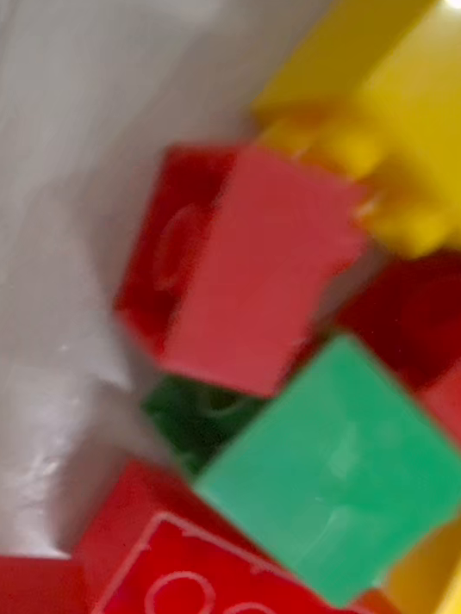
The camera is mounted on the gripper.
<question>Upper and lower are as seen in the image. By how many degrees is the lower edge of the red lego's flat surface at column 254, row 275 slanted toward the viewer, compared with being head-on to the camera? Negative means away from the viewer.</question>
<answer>-10</answer>
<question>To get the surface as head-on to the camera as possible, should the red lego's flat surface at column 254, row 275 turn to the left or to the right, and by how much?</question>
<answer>Turn it to the left by 24 degrees.</answer>
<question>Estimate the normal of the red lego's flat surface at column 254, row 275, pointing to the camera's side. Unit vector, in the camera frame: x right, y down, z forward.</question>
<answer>x=0.37, y=0.20, z=-0.91</answer>
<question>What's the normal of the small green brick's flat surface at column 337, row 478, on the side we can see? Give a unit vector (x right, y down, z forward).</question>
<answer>x=0.40, y=0.24, z=-0.88</answer>
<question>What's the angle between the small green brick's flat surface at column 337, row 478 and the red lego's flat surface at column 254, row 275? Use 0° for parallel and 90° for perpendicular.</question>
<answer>3 degrees.</answer>
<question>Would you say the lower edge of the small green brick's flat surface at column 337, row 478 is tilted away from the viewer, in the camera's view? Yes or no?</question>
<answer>Yes.</answer>
